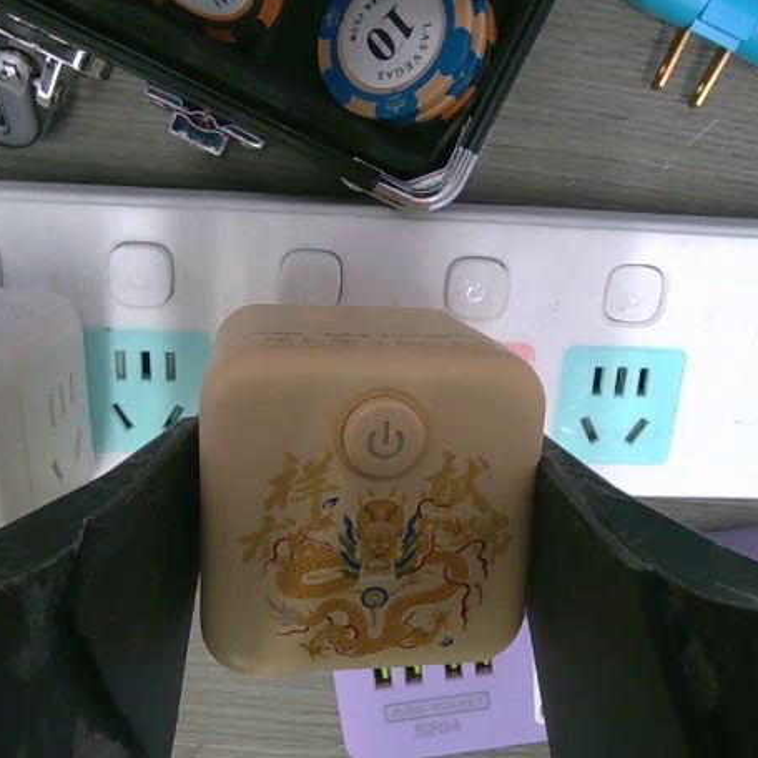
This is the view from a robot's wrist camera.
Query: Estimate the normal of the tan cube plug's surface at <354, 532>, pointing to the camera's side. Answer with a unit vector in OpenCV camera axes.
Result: [0.14, 0.23, -0.96]
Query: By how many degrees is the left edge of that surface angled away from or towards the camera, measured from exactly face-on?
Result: Towards by 7°.
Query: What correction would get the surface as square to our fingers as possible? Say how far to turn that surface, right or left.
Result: Turn it left by 10°.
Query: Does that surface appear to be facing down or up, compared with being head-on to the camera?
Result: Down.
